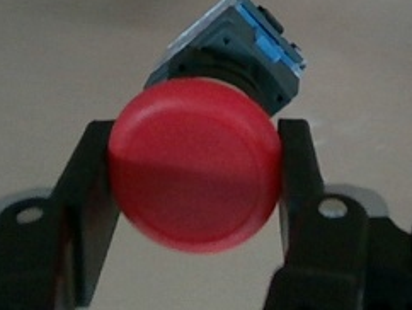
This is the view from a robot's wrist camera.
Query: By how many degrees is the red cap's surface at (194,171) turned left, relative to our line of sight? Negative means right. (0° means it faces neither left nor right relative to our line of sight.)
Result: 11
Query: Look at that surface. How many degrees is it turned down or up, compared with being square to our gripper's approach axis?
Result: Down by 1 degree.
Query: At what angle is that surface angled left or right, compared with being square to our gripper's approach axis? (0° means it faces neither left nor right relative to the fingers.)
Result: Left by 6 degrees.
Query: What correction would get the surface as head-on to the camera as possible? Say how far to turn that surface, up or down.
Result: Turn it up by 28 degrees.
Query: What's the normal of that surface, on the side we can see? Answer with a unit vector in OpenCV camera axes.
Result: (-0.15, 0.45, -0.88)
